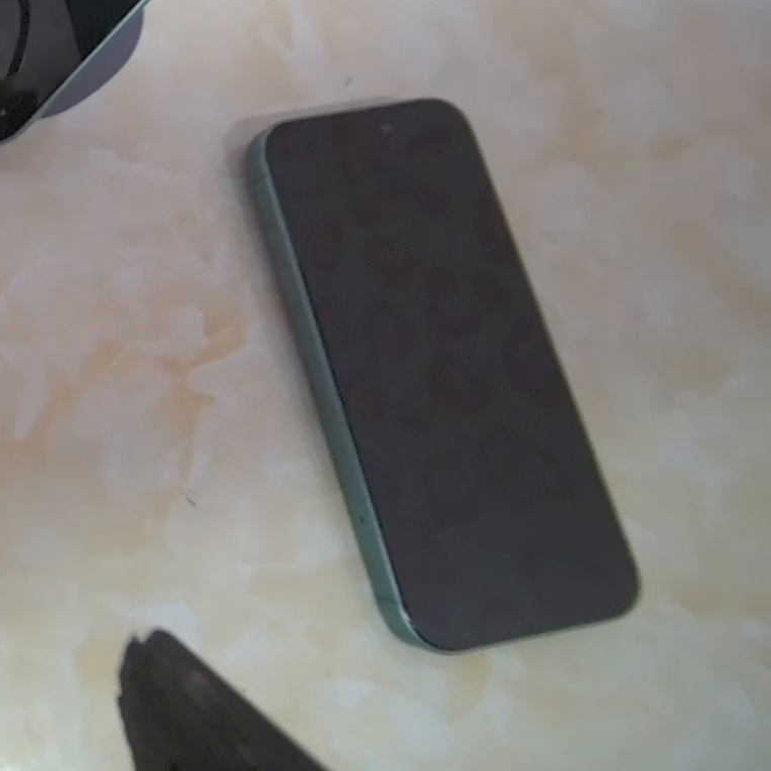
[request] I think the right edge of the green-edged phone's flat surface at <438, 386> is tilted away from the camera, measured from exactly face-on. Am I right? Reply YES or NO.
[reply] YES
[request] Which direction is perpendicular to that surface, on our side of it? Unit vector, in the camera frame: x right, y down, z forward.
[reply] (0.67, -0.12, -0.73)
